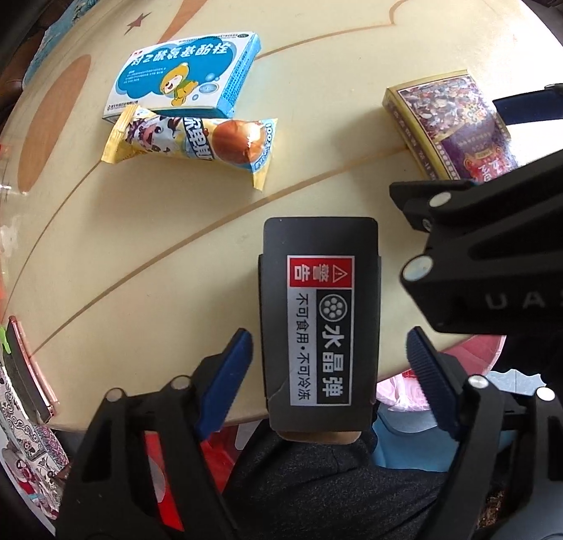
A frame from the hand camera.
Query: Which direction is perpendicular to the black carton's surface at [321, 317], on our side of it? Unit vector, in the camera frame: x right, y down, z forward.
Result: x=-0.19, y=0.03, z=-0.98
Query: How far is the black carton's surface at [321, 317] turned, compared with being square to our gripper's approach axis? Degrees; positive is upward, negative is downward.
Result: 14
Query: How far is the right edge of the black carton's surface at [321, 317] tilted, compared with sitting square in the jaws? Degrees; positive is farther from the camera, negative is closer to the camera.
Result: -1
